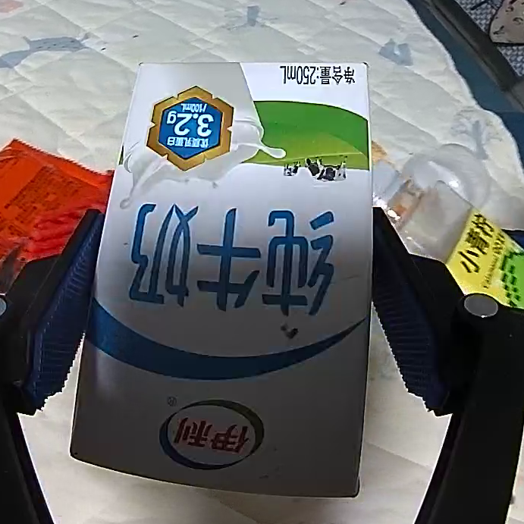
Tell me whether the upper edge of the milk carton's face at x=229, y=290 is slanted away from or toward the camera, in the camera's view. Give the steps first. Normal (right, down, forward): x=-0.08, y=-0.21, z=-0.98
Result: away
